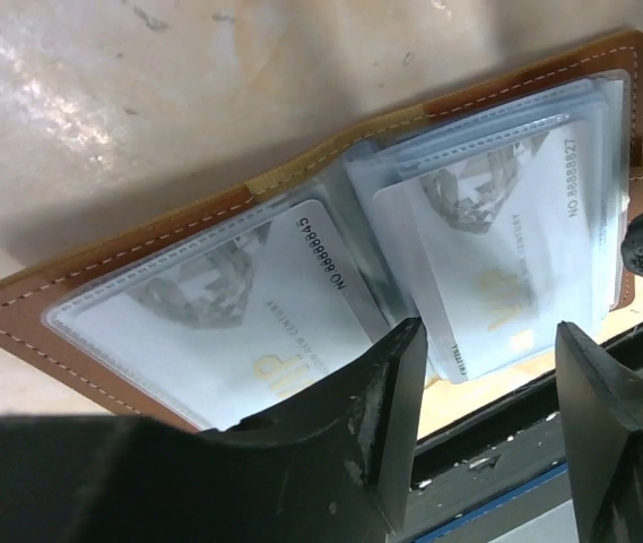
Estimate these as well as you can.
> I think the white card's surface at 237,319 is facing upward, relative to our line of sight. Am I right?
no
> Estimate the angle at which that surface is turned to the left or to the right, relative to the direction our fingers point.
right by 26°
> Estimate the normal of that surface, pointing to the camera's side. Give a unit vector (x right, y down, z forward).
[0.18, 0.58, -0.79]
